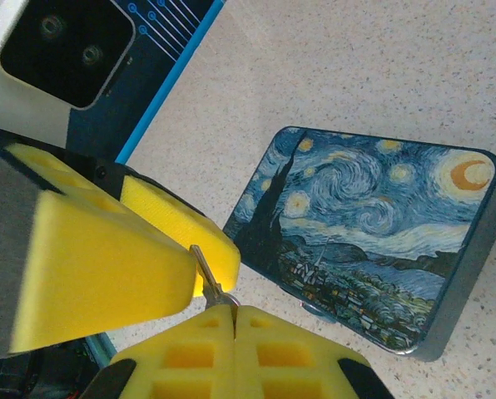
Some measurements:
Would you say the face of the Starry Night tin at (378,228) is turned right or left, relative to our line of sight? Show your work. Normal (right, down, forward): x=-0.58, y=-0.42, z=-0.70
Result: Left.
